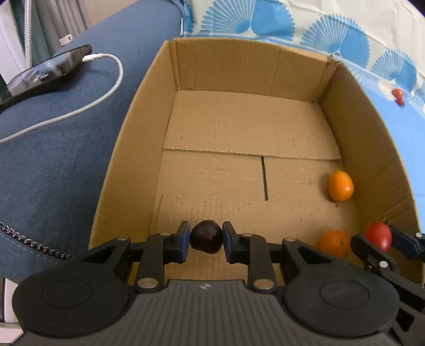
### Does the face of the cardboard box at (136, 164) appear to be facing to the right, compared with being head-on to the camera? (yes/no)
yes

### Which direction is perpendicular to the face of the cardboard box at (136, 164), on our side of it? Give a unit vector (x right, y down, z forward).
x=1.00, y=0.01, z=-0.05

